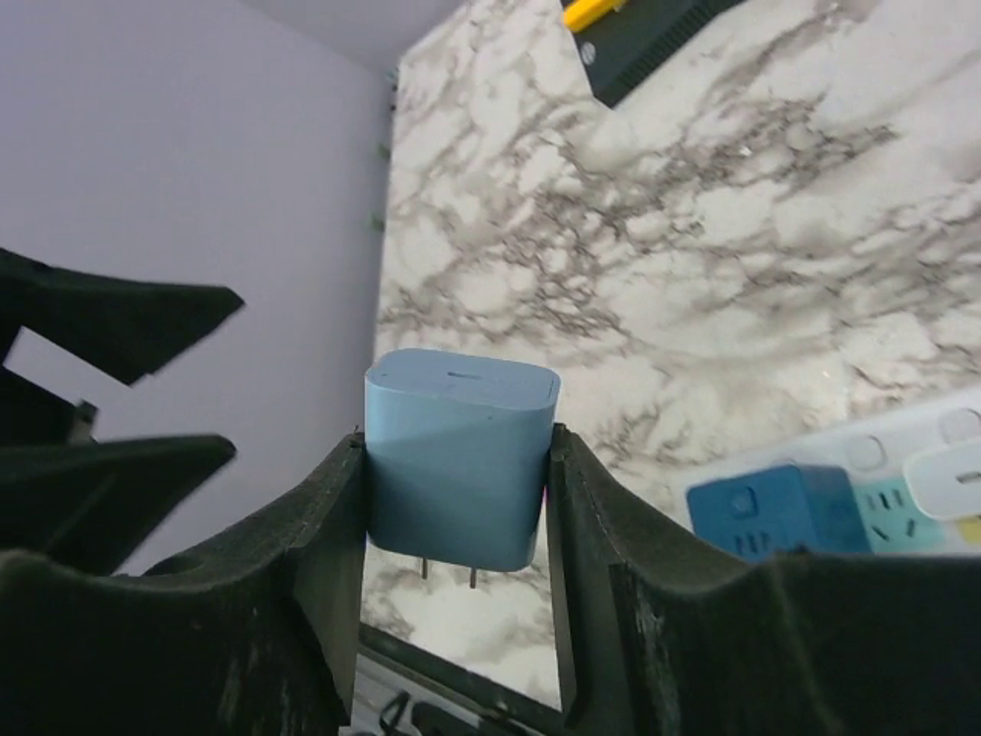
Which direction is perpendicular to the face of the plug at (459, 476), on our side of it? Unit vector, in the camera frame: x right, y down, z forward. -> x=-0.10, y=0.33, z=-0.94
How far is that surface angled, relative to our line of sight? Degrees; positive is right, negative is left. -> -9
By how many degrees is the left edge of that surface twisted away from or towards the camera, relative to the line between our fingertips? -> Away by 5°.
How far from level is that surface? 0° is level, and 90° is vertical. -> 50°.
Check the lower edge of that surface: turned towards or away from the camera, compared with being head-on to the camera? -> Away.
